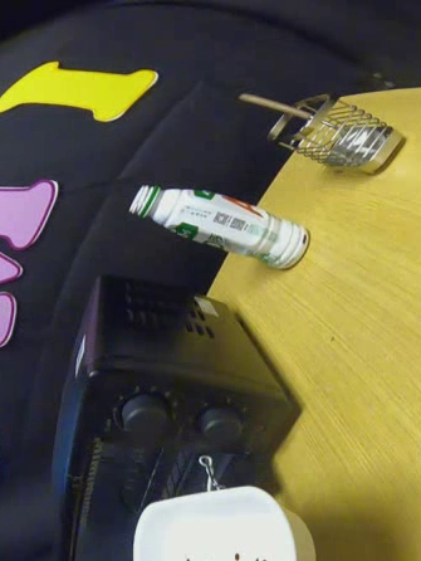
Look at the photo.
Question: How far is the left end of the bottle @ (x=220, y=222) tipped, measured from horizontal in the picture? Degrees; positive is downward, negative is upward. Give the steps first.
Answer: Ends: left (x=134, y=198); right (x=304, y=252)
Result: -18

